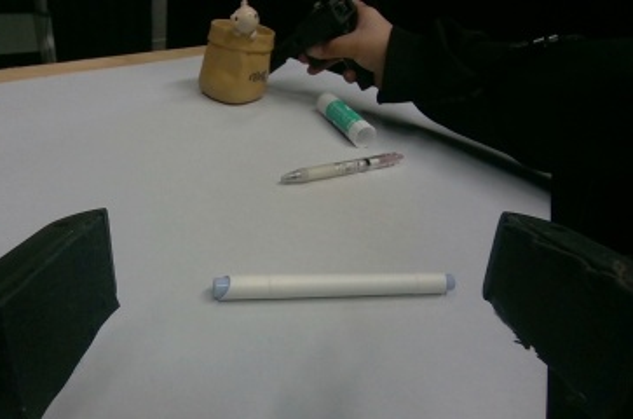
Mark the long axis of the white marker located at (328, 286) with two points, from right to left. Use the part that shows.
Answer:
(454, 283) and (213, 288)
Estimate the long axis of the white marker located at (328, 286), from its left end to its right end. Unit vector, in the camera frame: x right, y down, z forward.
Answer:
(0.92, 0.03, 0.38)
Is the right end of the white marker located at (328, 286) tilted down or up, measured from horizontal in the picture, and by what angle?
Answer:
1° up.
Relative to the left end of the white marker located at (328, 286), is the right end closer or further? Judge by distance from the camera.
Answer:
Further.
